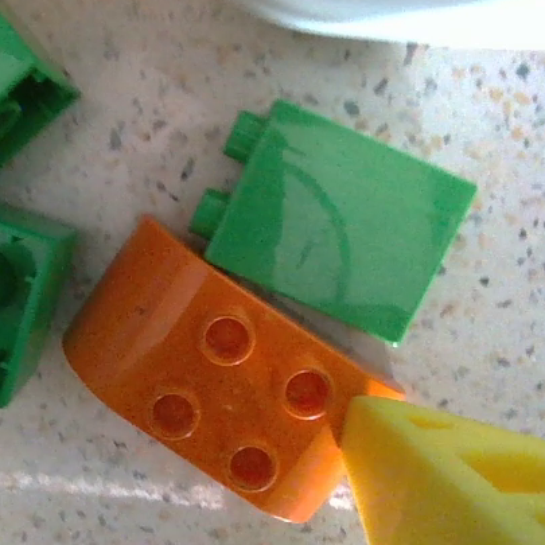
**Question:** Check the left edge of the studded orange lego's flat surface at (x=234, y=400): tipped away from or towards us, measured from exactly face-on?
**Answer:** Towards us.

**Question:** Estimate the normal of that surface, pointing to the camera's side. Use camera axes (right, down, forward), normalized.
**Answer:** x=0.21, y=0.05, z=-0.98

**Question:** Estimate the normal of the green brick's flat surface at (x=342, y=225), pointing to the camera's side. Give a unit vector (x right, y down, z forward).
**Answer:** x=0.14, y=0.15, z=-0.98

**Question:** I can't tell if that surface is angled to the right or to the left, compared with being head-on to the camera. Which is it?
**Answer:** To the right.

